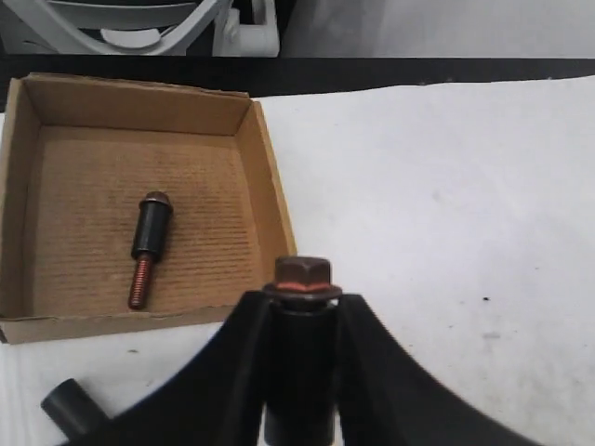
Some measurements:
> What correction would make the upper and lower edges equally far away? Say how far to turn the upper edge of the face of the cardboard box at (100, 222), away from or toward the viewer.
turn it 31° toward the viewer
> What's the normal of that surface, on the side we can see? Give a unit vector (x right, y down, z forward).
(0.33, -0.51, -0.79)
